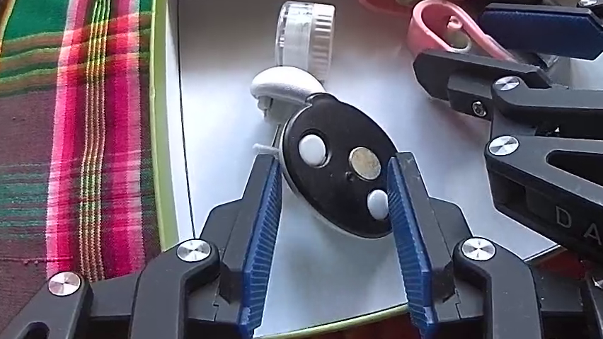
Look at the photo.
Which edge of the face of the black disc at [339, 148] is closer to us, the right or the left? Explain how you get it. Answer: Normal (right, down, forward): x=0.31, y=-0.28, z=-0.91
Result: Left
